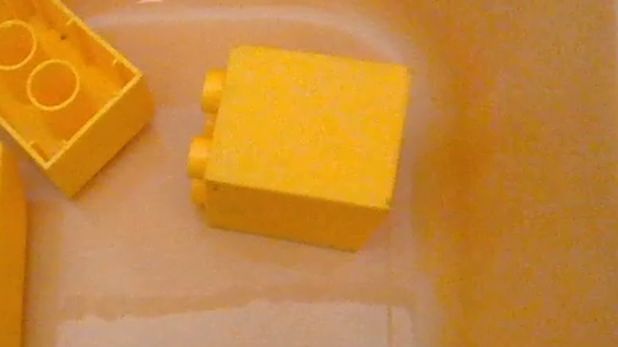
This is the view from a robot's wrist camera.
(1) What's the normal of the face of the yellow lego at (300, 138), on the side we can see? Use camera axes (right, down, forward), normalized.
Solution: (0.12, -0.34, -0.93)
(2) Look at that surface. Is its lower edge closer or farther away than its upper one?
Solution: closer
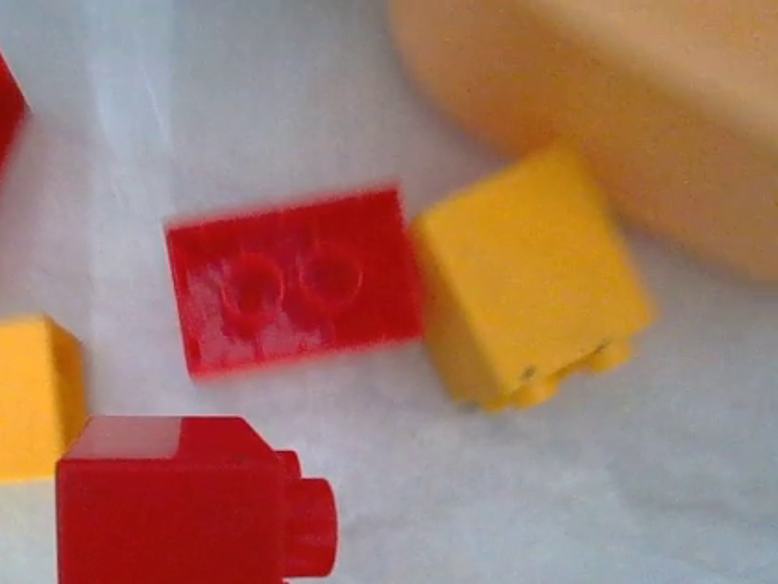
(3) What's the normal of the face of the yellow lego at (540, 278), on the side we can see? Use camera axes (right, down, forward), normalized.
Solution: (0.21, -0.19, -0.96)
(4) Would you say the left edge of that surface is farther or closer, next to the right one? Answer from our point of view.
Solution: closer
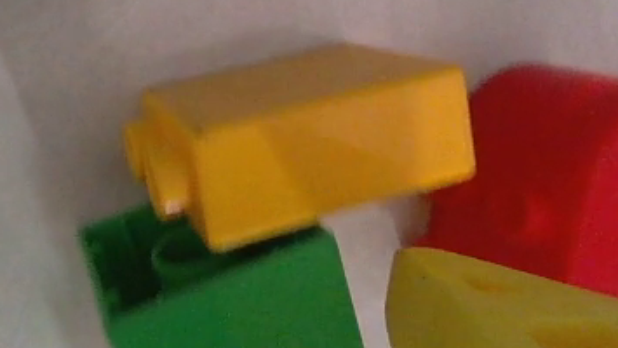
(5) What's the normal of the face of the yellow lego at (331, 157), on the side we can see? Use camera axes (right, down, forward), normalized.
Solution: (0.42, 0.28, -0.86)
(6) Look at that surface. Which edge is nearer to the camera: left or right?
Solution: the left edge
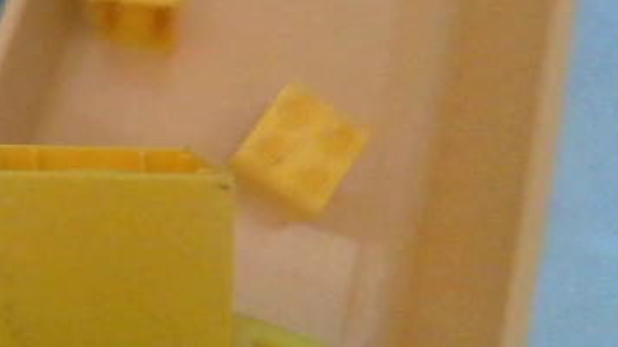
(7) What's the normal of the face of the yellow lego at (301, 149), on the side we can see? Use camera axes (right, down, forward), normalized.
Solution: (0.19, -0.20, -0.96)
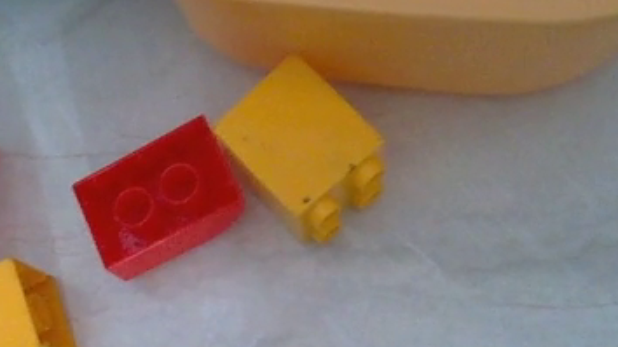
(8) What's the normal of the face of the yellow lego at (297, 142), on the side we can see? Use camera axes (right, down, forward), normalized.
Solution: (-0.08, -0.31, -0.95)
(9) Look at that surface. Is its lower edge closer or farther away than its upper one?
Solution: closer
